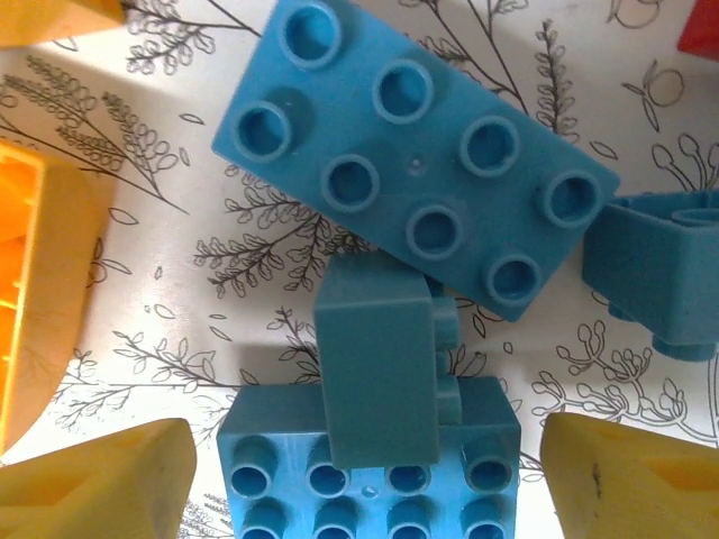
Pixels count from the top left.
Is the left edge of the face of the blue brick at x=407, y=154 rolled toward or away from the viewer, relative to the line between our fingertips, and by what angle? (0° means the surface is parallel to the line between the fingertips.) Away from the viewer by 2°.
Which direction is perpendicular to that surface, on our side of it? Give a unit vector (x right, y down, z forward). [-0.04, 0.28, -0.96]
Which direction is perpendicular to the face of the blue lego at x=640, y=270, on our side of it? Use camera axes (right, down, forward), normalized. [-1.00, 0.06, 0.03]
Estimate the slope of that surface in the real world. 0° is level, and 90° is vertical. 89°.
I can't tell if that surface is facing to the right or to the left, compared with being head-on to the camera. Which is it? To the left.
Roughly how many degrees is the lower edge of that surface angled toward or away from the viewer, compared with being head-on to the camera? Away from the viewer by 7°.
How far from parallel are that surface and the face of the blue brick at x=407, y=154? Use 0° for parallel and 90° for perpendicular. 88°.
